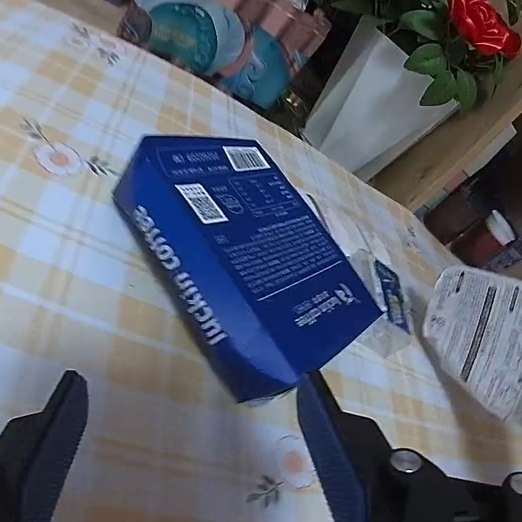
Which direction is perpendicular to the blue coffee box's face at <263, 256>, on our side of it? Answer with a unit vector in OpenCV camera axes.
x=0.61, y=-0.56, z=-0.57

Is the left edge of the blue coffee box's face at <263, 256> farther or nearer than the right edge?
nearer

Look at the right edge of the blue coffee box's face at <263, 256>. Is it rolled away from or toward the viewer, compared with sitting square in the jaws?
away

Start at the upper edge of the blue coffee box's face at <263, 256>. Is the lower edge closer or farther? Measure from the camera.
closer

